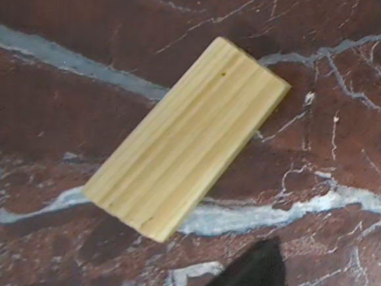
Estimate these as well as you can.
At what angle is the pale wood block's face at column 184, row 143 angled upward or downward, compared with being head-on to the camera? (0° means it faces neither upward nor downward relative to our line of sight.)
5° downward.
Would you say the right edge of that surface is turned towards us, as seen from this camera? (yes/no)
Yes.
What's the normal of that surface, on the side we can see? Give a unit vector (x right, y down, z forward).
x=-0.28, y=0.08, z=-0.96
